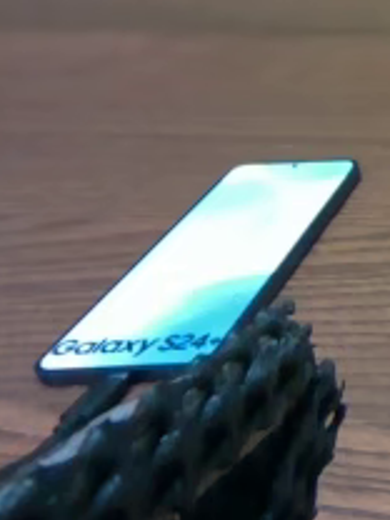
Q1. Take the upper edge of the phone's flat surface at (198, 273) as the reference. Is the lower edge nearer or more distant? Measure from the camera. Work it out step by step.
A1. Normal (right, down, forward): x=-0.33, y=-0.80, z=-0.50
Result: nearer

